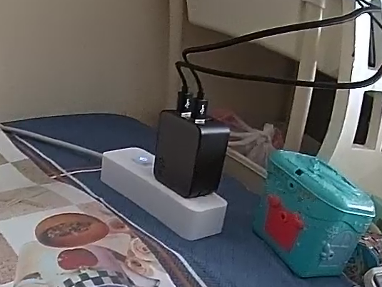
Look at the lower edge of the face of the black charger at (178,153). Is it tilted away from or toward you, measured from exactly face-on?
away from me
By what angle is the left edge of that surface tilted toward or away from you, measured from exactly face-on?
40 deg away from me
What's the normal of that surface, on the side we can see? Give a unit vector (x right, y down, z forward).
(-0.61, 0.14, -0.78)
